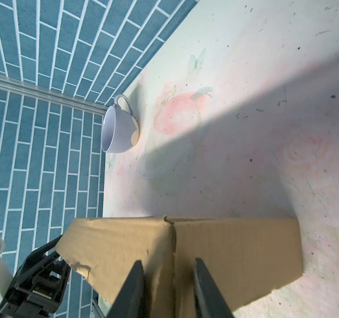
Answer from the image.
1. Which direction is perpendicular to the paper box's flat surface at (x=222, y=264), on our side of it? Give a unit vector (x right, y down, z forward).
x=0.63, y=-0.13, z=-0.76
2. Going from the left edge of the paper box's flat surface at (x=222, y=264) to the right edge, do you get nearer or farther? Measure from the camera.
farther
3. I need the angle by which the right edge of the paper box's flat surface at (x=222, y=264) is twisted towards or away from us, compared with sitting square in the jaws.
away by 38 degrees
